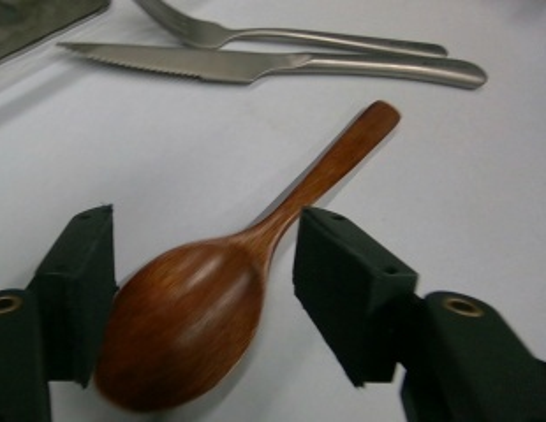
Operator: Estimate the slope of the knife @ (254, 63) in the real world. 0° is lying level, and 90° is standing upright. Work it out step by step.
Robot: Ends: right (488, 71); left (59, 57)
Axis, left to right (right, down, forward): [0.92, -0.03, 0.40]
Up: [0.33, -0.49, -0.81]
Result: 0 degrees
